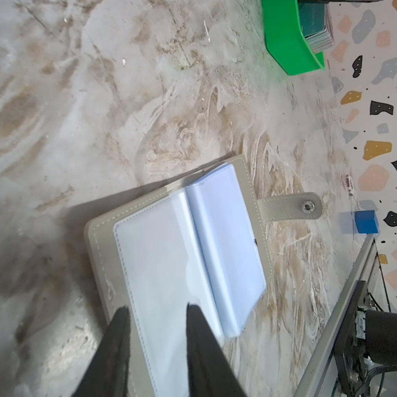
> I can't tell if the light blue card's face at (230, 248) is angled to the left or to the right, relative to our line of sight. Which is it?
to the right
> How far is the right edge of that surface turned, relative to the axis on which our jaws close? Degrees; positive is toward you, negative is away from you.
-44
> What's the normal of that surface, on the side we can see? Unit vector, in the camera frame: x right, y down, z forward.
(0.79, -0.13, -0.59)
